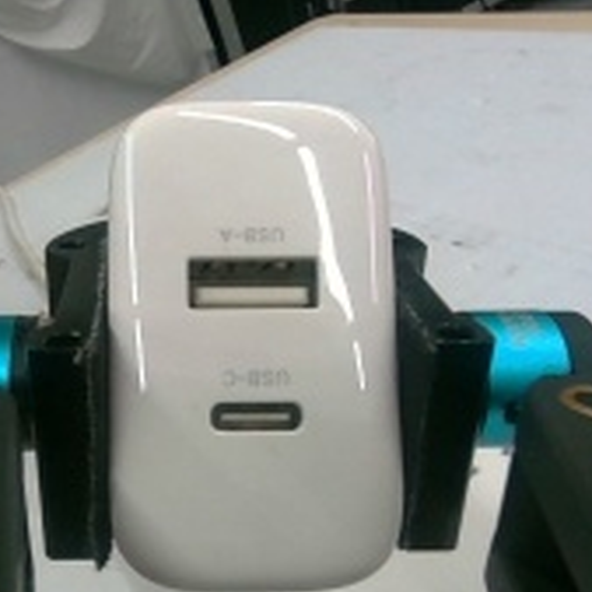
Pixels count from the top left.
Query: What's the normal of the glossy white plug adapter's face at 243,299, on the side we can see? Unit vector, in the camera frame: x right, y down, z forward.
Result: [0.11, -0.17, -0.98]
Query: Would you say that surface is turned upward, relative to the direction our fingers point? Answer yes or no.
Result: Yes
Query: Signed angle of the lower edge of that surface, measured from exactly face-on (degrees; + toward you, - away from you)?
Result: 9
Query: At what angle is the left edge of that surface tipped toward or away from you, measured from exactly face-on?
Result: 3 degrees toward me
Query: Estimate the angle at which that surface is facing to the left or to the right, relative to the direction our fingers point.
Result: 4 degrees to the left
